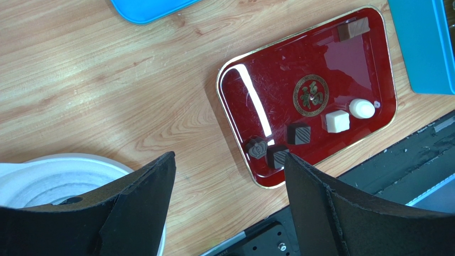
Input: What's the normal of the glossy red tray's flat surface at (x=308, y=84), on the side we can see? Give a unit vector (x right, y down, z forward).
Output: [0.26, 0.18, -0.95]
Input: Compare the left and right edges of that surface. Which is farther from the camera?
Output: Right
